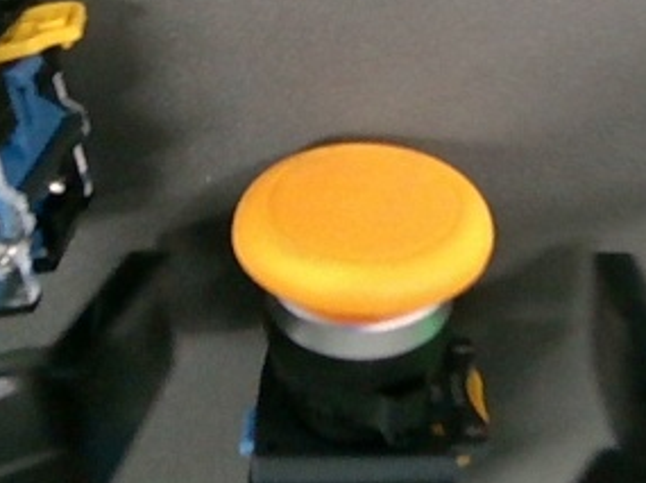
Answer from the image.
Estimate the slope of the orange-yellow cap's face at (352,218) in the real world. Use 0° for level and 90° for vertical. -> 77 degrees.
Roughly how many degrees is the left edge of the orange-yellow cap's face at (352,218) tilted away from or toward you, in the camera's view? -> 1 degree away.
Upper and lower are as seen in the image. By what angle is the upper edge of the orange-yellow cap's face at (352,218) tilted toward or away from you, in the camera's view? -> 46 degrees away.
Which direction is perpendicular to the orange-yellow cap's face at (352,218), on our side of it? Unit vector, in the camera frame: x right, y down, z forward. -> [-0.03, -0.71, -0.71]
